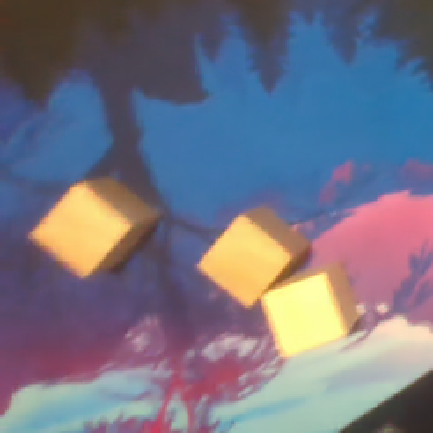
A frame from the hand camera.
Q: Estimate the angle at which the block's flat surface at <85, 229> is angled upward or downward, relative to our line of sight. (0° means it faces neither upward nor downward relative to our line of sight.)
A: 8° down.
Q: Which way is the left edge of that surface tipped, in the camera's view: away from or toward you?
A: Away.
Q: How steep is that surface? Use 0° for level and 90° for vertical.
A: 2°.
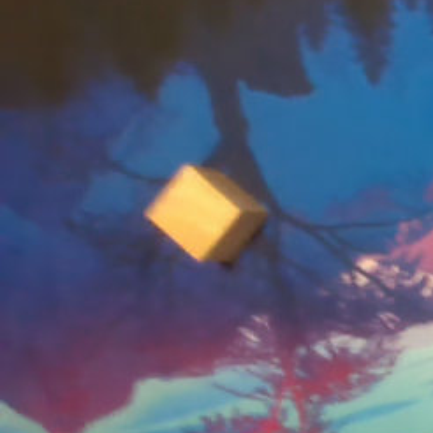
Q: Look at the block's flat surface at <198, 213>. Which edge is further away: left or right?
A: Left.
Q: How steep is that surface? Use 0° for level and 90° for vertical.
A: 1°.
